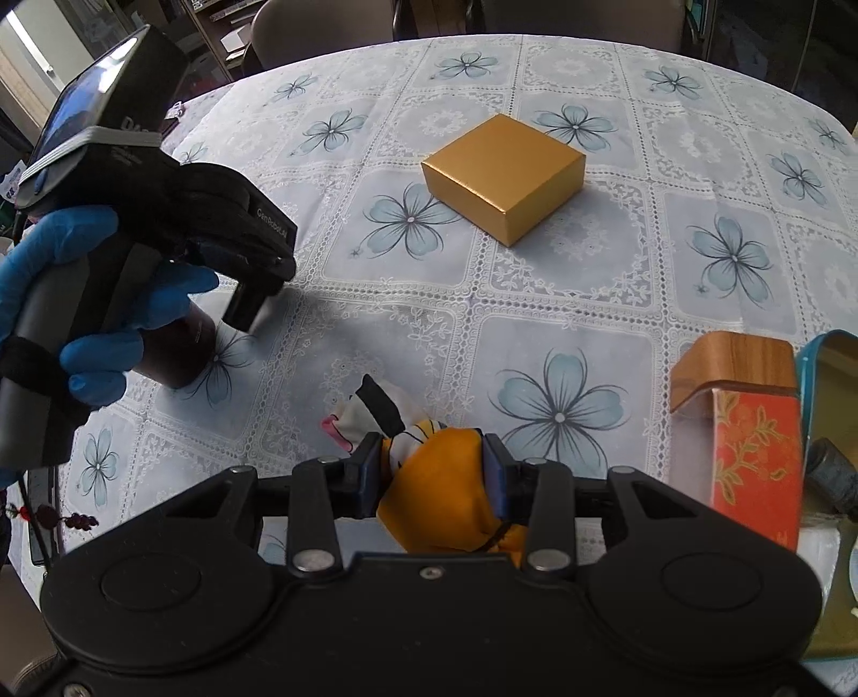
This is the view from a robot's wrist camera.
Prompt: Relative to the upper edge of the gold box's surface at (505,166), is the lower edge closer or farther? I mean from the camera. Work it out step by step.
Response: Normal (right, down, forward): x=-0.22, y=-0.39, z=-0.89
Result: Closer

